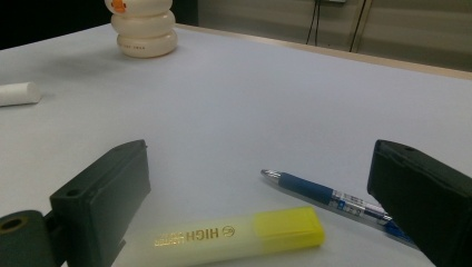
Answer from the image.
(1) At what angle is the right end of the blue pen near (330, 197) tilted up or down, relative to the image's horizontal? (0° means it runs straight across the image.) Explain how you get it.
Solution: Ends: right (418, 232); left (261, 171)
Result: 21 deg down.
